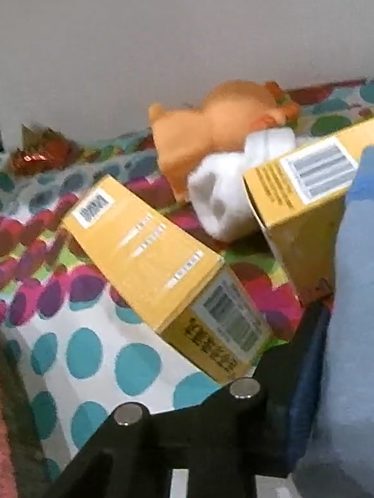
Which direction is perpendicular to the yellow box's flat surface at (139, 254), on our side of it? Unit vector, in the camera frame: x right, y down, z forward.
(-0.43, -0.60, -0.68)

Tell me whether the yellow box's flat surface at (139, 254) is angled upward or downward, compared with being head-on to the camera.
up

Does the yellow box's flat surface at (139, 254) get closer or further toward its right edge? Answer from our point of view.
closer

